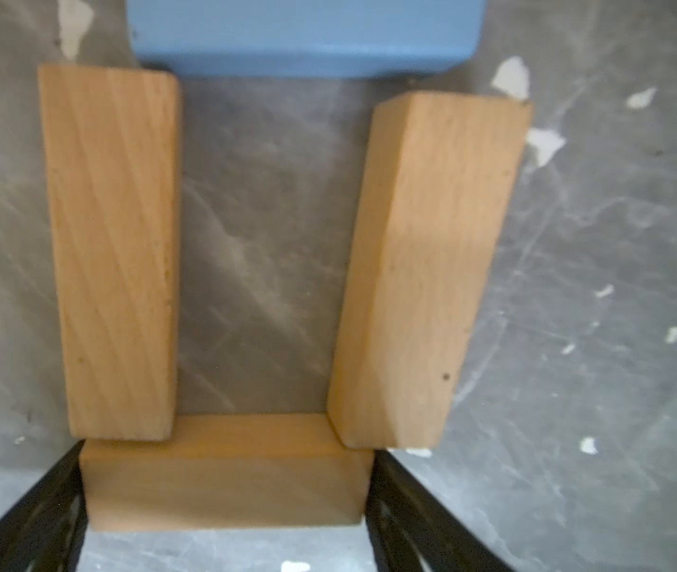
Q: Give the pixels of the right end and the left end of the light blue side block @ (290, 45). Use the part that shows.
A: (477, 44) and (131, 46)
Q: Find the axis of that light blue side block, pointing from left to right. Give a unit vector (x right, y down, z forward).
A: x=0.95, y=0.00, z=0.33
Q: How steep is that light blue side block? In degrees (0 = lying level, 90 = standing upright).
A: 2 degrees
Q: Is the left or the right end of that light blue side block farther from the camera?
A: right
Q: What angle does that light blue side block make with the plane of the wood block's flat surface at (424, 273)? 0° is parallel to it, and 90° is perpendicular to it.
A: 2 degrees
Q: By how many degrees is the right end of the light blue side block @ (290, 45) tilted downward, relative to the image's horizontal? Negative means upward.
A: 0
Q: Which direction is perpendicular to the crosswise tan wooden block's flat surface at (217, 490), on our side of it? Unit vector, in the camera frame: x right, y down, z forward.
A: x=0.35, y=0.28, z=-0.89
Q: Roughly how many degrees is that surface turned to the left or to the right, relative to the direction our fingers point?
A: 2 degrees right
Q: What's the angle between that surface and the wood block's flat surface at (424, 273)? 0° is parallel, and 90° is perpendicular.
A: 1 degree
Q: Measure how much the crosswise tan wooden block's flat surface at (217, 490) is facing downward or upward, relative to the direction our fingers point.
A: 12 degrees up
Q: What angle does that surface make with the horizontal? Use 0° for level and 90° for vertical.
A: 2 degrees
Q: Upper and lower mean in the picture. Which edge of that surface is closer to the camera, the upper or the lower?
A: upper
